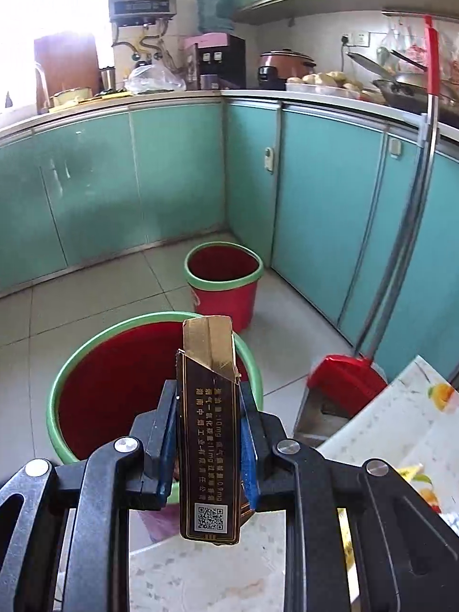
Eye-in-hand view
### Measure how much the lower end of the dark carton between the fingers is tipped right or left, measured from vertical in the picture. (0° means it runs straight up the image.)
Right by 1°.

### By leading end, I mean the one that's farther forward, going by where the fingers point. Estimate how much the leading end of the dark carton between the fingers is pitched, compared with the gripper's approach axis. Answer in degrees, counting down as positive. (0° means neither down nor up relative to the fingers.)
-47

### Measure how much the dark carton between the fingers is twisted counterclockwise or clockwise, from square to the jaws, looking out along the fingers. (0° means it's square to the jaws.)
Counterclockwise by 1°.

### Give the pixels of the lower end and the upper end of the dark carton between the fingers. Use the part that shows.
212,545 and 206,316

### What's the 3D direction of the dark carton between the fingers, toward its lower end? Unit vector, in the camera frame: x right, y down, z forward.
(0.06, 0.87, -0.49)

